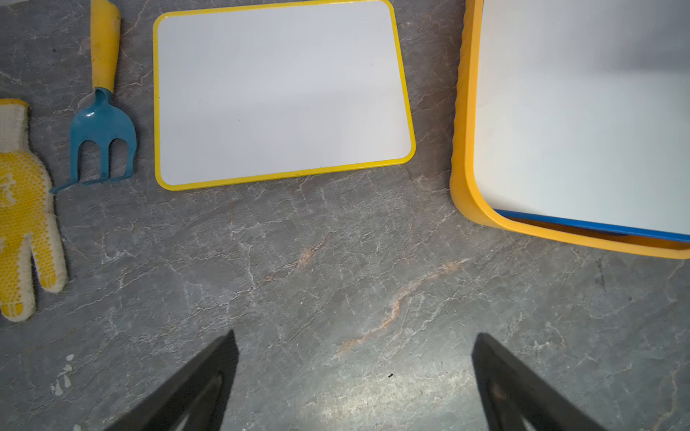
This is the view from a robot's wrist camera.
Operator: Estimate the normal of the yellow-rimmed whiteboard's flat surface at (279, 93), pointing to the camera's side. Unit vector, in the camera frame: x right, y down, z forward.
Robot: (0.03, -0.13, -0.99)
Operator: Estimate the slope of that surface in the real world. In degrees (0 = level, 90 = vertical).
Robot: 0 degrees
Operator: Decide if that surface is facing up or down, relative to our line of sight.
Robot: Up
